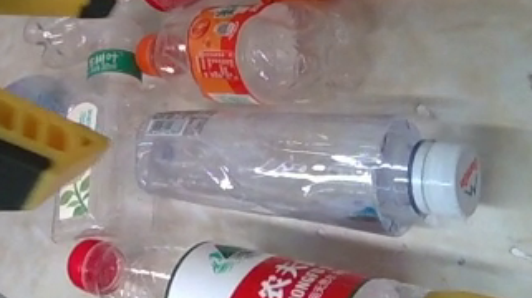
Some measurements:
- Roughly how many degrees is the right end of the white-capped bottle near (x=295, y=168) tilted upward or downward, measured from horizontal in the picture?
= 7 deg down
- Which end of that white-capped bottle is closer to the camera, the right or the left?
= right
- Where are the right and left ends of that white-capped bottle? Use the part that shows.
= (x=479, y=190) and (x=136, y=149)
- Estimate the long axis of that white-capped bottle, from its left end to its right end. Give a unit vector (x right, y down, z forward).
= [0.87, 0.08, -0.49]
